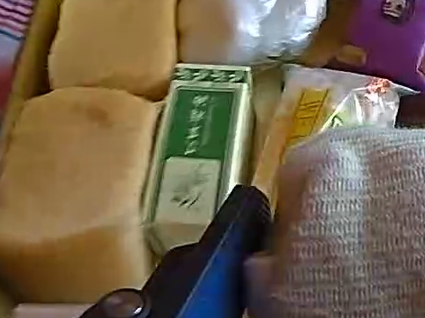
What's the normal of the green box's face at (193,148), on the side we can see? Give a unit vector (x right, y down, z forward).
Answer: x=-0.14, y=-0.52, z=-0.84
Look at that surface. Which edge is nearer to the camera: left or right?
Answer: Right.
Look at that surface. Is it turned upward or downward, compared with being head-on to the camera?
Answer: Up.
